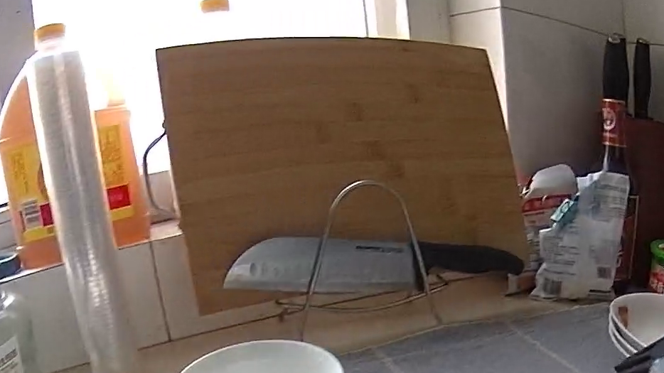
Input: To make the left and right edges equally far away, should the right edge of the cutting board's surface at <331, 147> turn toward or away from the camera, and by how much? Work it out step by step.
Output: Normal (right, down, forward): (0.35, -0.22, -0.91)
Result: turn it 21° toward the camera
